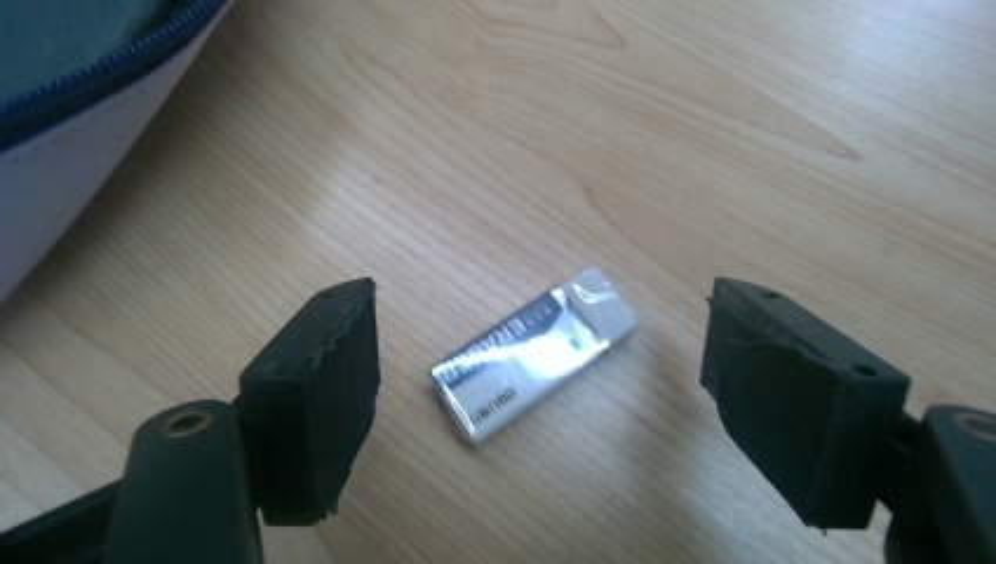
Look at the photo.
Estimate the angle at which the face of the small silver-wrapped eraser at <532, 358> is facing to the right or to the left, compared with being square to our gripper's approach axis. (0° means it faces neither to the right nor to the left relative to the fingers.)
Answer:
1 degree to the right
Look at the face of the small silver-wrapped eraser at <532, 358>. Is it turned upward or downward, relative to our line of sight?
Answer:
upward
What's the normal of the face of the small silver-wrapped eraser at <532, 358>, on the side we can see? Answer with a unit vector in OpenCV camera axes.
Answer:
x=0.03, y=-0.34, z=-0.94
